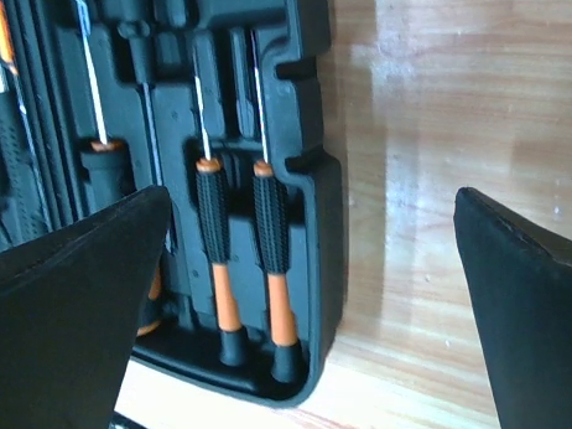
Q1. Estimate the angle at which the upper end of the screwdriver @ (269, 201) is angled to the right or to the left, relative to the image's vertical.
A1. Left by 6 deg

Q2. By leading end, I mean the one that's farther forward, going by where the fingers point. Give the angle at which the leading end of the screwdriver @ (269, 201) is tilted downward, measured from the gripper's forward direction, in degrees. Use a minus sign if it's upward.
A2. -52

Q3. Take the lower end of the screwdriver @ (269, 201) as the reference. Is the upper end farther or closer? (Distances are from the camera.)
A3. Closer

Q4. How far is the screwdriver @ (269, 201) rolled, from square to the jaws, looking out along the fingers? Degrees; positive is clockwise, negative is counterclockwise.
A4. -5

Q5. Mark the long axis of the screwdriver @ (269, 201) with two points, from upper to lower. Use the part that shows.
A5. (254, 32) and (287, 383)

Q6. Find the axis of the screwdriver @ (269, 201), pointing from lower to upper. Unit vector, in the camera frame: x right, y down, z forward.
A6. x=-0.09, y=-0.94, z=-0.34

